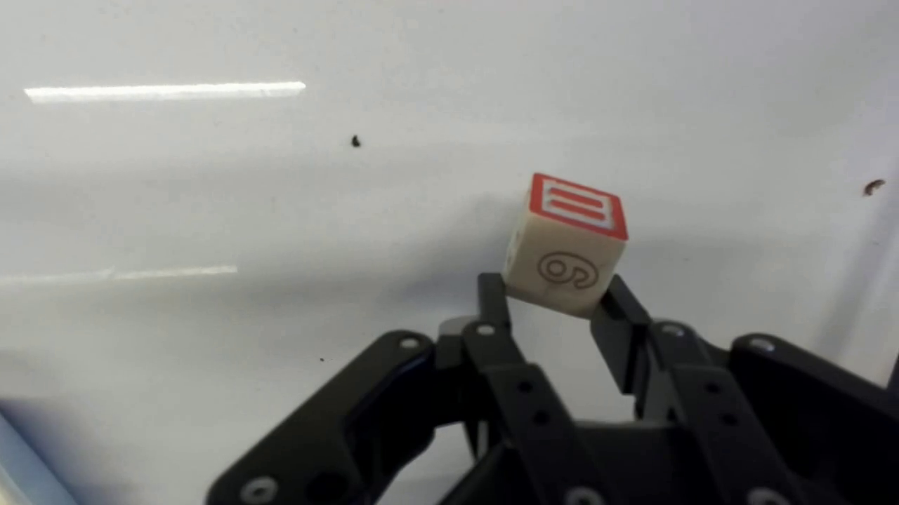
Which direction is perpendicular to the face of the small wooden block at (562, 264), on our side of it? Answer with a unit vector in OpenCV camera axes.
[-0.21, 0.54, -0.82]
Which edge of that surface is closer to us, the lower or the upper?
upper
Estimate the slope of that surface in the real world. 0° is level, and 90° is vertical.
19 degrees
